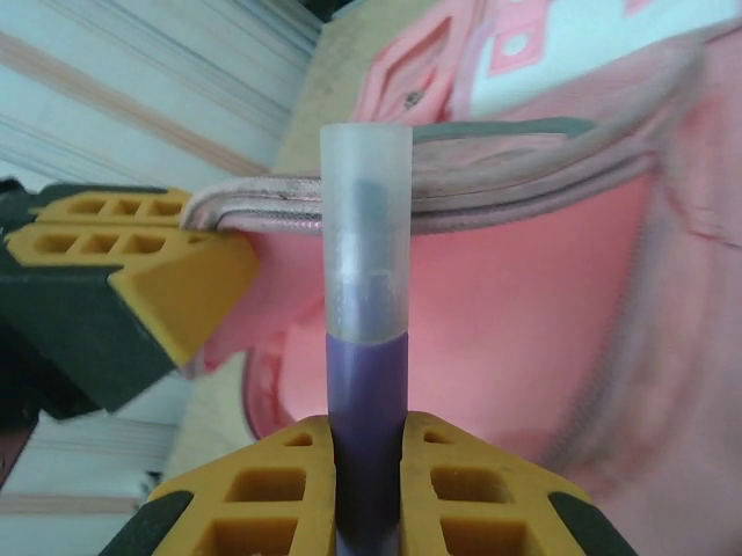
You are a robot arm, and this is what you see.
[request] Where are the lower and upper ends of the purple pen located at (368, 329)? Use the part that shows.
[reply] (368, 555) and (368, 124)
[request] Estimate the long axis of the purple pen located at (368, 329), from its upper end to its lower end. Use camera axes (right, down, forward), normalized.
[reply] (0.00, 0.98, 0.18)
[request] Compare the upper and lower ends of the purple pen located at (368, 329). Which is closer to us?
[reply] The upper end
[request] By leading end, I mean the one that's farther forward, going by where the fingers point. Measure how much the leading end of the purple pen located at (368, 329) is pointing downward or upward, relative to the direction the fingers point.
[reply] Upward by 73 deg
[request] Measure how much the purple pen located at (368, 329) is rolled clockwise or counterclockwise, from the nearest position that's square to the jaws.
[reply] 0 deg
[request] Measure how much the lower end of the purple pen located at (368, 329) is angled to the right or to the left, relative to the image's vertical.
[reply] 0 deg
